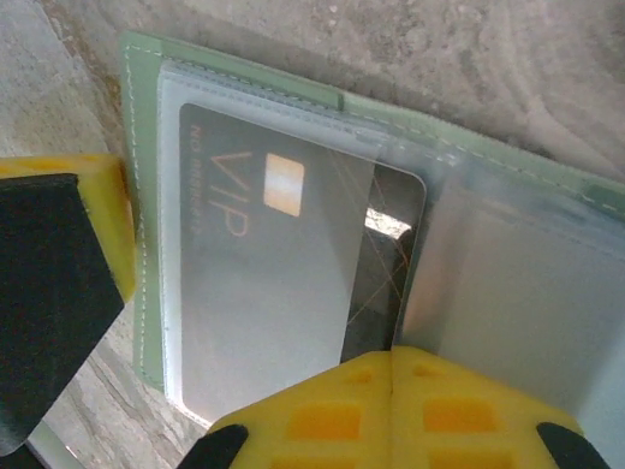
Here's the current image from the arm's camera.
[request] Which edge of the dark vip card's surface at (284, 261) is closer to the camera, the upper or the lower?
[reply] The upper edge.
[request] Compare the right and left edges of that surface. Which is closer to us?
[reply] The right edge.
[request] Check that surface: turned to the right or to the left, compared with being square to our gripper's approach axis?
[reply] To the left.
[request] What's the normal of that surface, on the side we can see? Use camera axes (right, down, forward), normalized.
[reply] [-0.56, 0.33, -0.76]
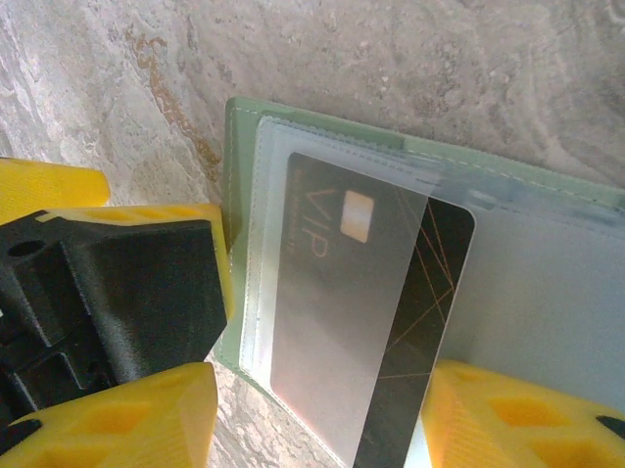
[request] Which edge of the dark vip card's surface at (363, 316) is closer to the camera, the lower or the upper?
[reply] The upper edge.
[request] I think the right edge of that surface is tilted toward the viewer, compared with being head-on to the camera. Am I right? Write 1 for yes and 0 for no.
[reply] 1
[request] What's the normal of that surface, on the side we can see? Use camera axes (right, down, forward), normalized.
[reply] [-0.64, 0.19, -0.74]
